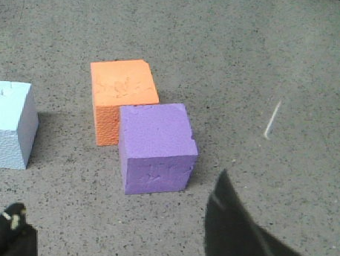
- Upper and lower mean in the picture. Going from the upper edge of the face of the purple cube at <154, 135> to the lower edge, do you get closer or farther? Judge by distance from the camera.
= closer
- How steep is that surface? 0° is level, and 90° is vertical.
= 0°
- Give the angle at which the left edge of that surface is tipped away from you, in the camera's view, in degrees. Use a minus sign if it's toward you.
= -8
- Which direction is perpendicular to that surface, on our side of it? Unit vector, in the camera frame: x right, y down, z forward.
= (0.14, -0.65, -0.75)
